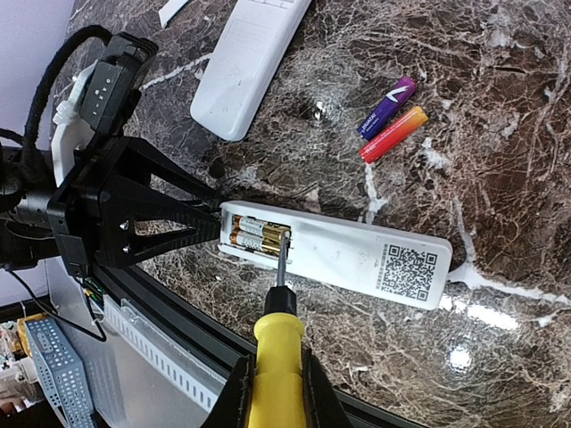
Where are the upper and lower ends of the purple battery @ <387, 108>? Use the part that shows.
<412, 79> and <362, 138>

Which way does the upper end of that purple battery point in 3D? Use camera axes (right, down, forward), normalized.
(0.58, -0.68, -0.45)

